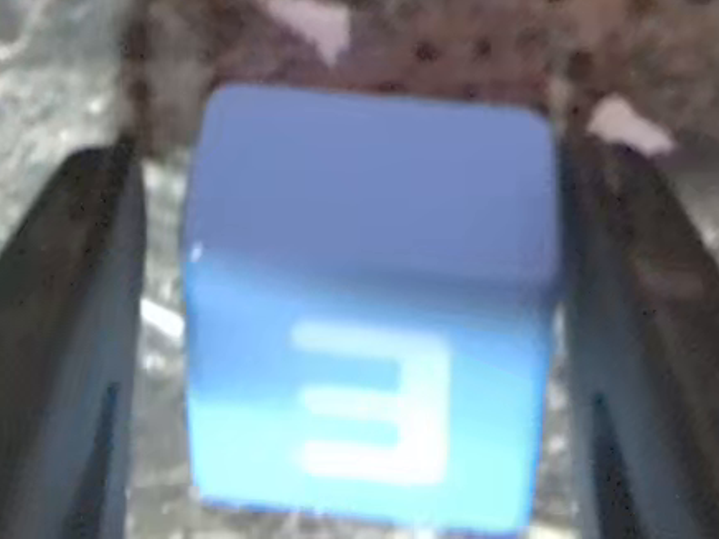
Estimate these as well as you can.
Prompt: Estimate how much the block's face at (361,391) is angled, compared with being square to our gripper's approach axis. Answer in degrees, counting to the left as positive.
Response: 5

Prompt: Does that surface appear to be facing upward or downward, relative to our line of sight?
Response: Down.

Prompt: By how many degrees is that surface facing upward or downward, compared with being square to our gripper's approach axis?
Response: Up by 9 deg.

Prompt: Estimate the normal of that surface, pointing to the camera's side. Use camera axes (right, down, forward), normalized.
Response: (-0.08, 0.74, -0.67)

